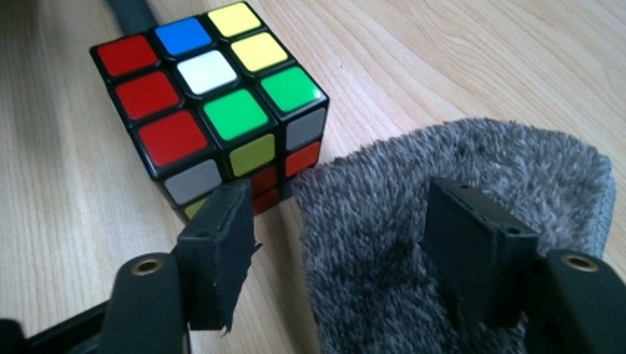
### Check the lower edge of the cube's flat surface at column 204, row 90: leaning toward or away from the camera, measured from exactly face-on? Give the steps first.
Normal (right, down, forward): [0.09, -0.44, -0.89]
Result: toward

